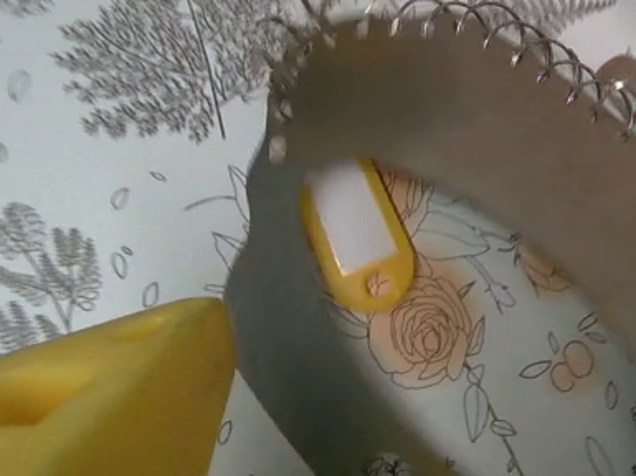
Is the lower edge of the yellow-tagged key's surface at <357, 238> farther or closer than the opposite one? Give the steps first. Normal (right, down, forward): [-0.02, -0.21, -0.98]
Result: Closer
